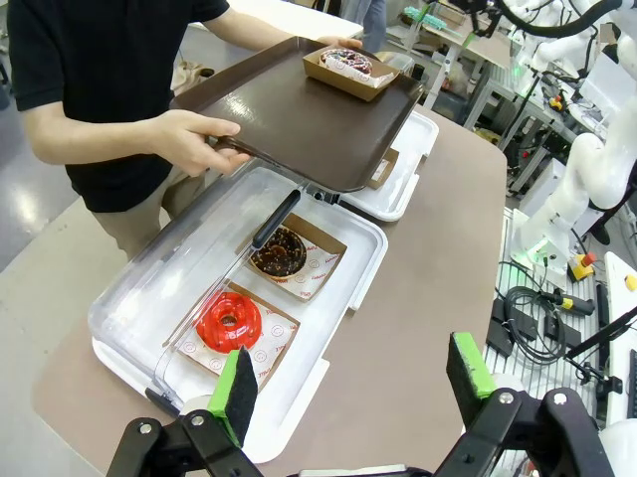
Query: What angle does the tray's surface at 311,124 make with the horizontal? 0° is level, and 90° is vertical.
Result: 2 deg.
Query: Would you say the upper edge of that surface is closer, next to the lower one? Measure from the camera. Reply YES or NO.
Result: NO
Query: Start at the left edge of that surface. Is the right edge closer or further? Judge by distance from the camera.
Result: Further.
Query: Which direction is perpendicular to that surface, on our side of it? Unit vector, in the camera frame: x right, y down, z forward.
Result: (0.21, -0.57, -0.79)
